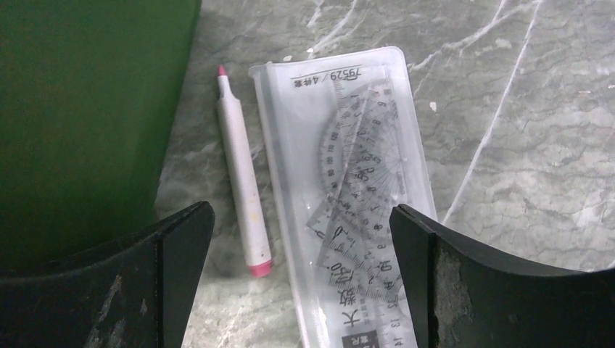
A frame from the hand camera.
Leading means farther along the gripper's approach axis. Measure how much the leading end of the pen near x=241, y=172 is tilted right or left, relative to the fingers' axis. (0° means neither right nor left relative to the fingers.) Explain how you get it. Ends: upper x=222, y=66; lower x=261, y=276
Axis, lower to upper (right, down, forward): x=-0.20, y=-0.98, z=0.08
Fingers: x=0.02, y=-0.77, z=0.64
Result: Left by 14 deg.
